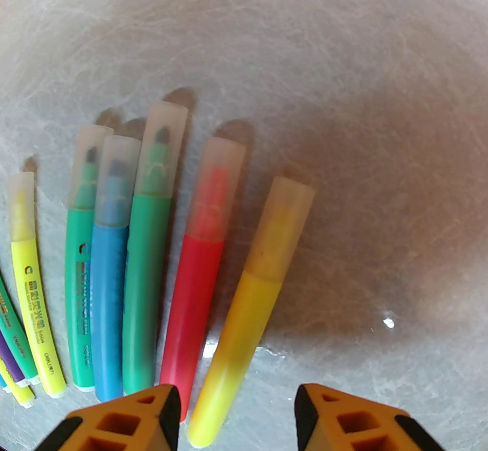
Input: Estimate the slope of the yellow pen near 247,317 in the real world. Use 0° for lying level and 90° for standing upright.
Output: 5 degrees
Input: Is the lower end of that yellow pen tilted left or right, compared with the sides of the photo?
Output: left
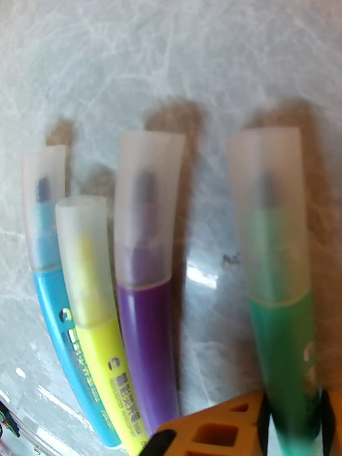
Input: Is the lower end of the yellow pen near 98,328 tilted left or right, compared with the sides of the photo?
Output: right
